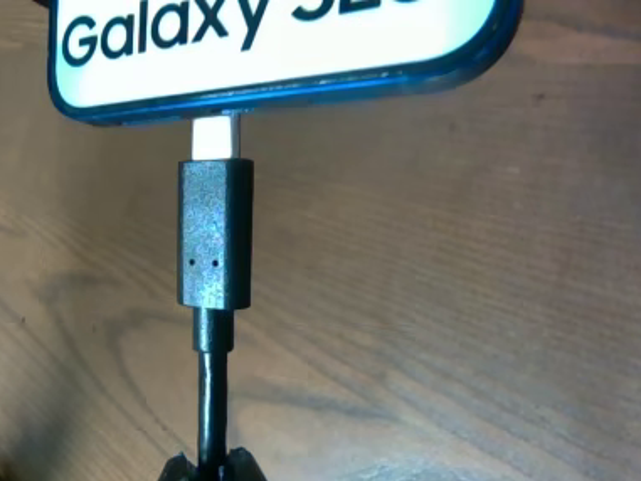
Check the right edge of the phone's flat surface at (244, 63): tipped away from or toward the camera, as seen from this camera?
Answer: Toward.
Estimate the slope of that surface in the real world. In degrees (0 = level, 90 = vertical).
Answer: 17°.
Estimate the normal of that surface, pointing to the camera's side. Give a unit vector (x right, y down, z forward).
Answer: [-0.33, -0.05, -0.94]
